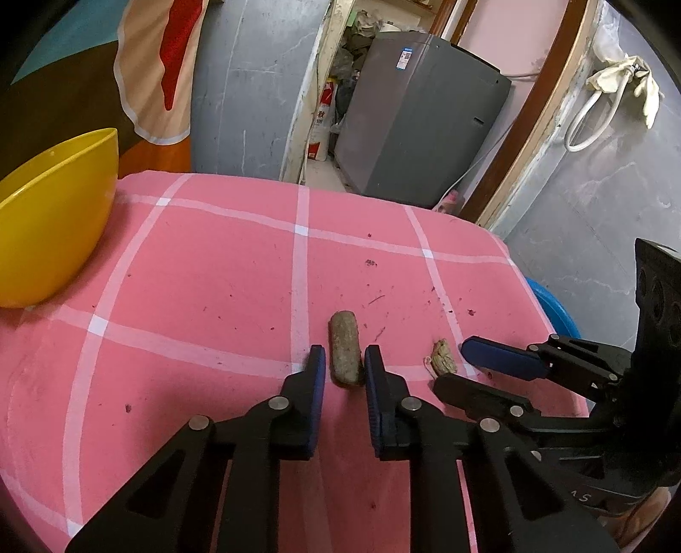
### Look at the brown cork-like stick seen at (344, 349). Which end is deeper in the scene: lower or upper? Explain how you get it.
Ends: upper (341, 310); lower (348, 387)
Axis, lower to upper (right, down, forward): [-0.06, -0.76, 0.64]
Result: The upper end

